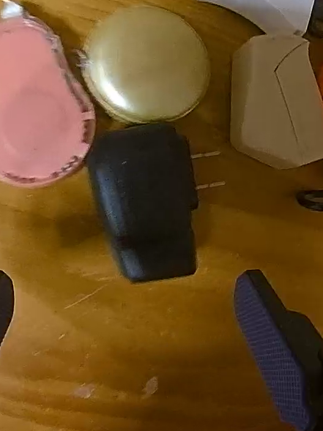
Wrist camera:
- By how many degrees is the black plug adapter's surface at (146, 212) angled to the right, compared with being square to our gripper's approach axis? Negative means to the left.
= 6
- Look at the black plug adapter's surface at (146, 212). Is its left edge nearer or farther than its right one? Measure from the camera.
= Nearer
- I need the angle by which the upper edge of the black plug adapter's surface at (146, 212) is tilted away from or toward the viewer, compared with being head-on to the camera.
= 2° toward
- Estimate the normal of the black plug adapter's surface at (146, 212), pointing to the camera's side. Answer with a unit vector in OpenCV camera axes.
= [0.23, 0.03, -0.97]
